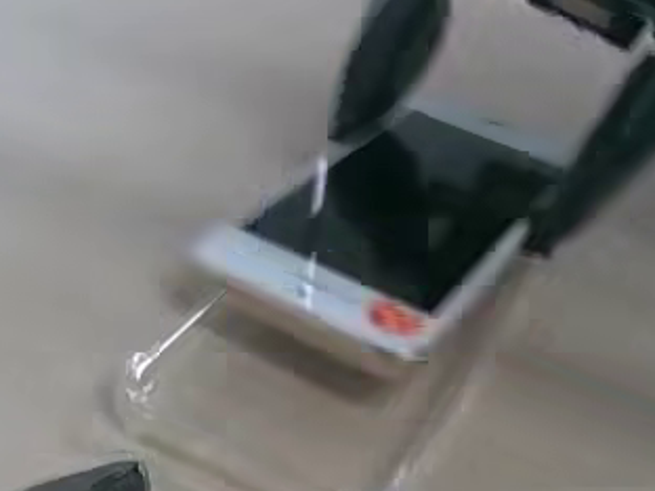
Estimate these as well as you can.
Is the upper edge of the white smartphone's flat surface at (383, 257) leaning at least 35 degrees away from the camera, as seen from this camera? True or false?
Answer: True.
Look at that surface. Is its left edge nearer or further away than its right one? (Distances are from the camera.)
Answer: Nearer.
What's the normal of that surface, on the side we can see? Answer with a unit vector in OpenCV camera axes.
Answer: (0.11, -0.83, -0.54)
